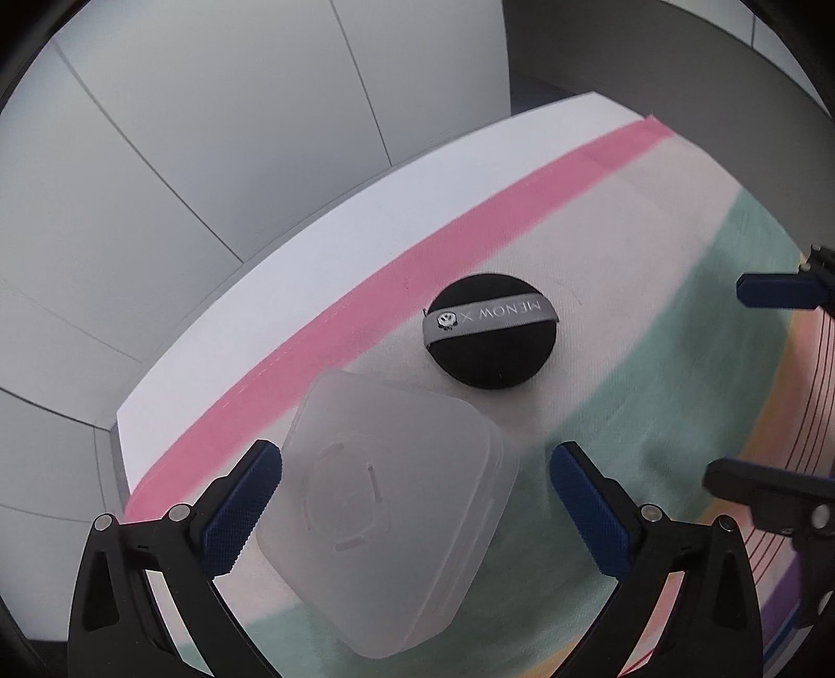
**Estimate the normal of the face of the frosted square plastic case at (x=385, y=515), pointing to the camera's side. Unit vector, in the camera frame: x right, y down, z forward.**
(-0.23, -0.36, -0.90)

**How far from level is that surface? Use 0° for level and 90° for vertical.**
3°

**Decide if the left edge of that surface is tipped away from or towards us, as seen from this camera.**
Away

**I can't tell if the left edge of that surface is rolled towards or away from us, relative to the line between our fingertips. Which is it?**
Away

